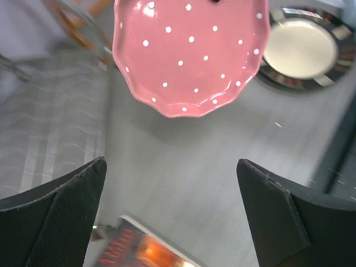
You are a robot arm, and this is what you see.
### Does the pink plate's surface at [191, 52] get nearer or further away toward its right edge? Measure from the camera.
Further away.

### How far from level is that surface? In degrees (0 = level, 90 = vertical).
50 degrees.

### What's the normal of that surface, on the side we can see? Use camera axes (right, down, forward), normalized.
[0.28, 0.42, -0.86]

